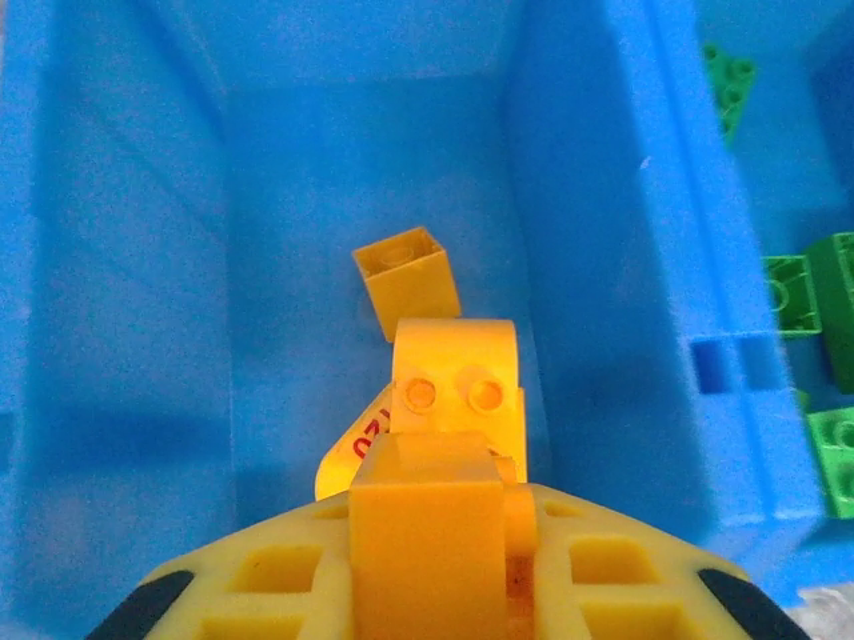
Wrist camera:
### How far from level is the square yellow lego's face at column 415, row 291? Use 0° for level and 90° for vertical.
40 deg

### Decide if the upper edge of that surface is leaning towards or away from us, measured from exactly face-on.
Towards

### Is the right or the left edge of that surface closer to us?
Left

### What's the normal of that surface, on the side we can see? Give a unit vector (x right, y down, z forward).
[0.27, 0.42, -0.87]

